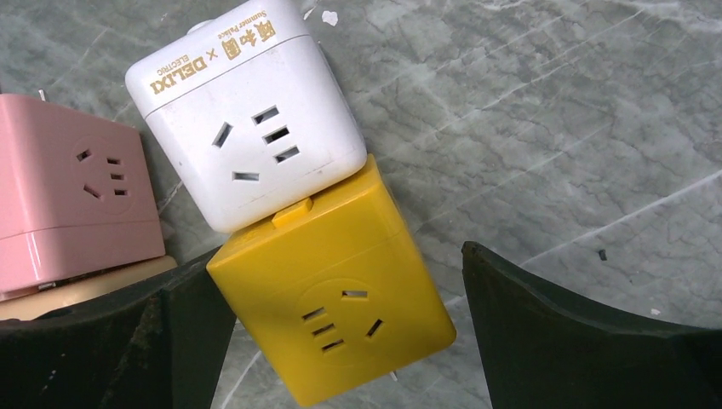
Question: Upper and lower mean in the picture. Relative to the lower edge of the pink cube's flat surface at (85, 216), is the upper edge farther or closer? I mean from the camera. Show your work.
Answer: Normal (right, down, forward): [0.97, -0.25, -0.07]
Result: farther

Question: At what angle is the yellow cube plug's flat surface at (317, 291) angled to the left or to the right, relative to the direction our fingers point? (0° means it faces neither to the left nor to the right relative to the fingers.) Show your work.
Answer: Normal (right, down, forward): [0.01, 0.27, -0.96]
Fingers: [0.02, -0.77, 0.64]
Result: right by 2 degrees

